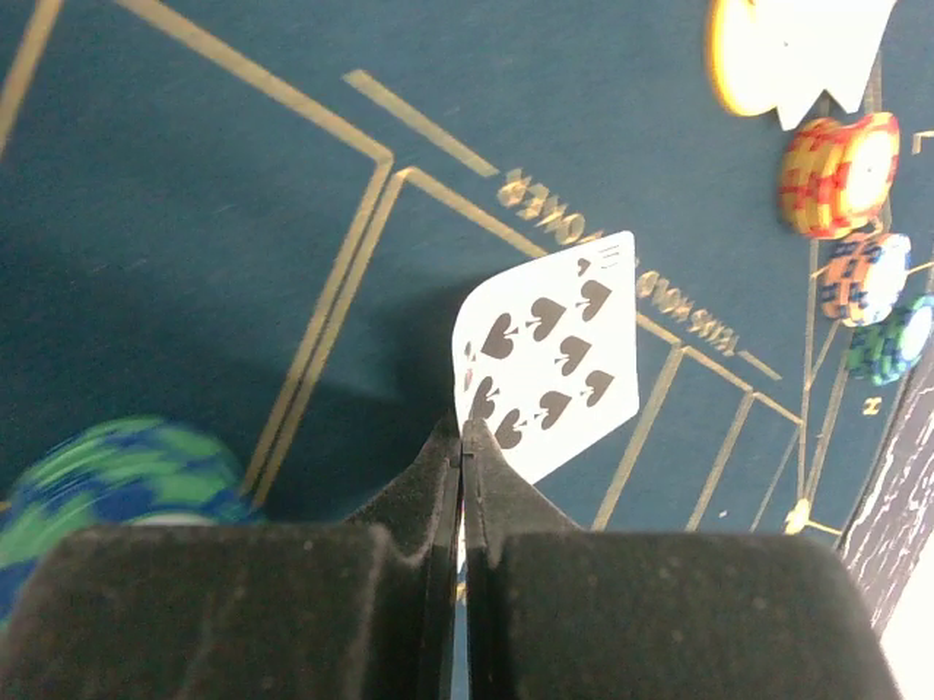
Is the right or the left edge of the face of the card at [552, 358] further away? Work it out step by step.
Normal (right, down, forward): [0.58, 0.27, -0.77]
Result: right
